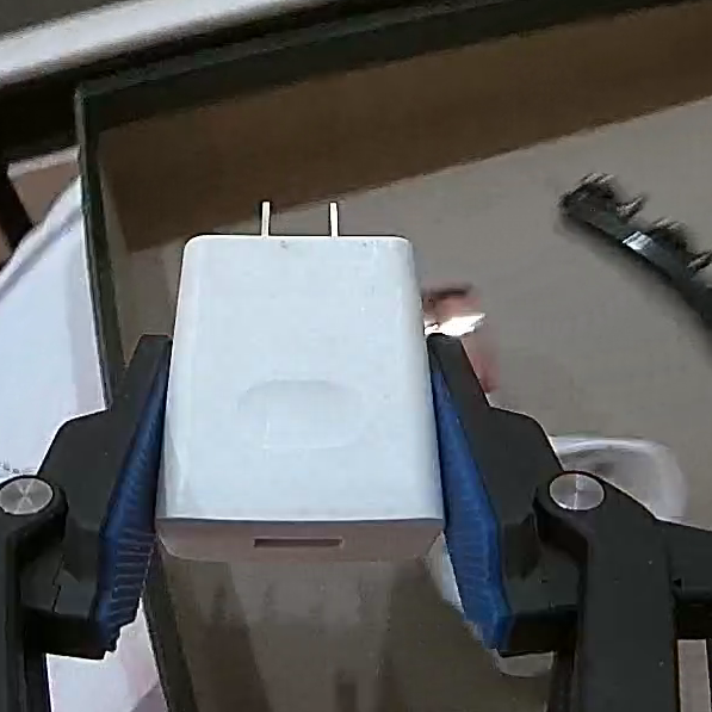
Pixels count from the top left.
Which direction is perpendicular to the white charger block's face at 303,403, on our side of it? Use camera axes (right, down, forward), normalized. (0.10, -0.52, -0.85)
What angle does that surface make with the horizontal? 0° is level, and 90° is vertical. 7 deg
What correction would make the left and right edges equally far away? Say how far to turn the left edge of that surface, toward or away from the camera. turn it 3 deg away from the camera
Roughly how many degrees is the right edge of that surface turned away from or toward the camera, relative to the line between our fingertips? 1 deg away
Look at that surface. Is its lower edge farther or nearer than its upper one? nearer
